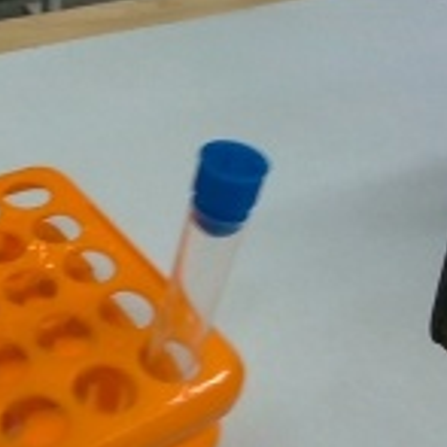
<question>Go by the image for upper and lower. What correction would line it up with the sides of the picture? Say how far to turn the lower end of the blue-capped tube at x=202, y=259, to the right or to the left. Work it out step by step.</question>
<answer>Ends: lower x=164, y=377; upper x=239, y=142
Result: turn it to the right by 18 deg</answer>
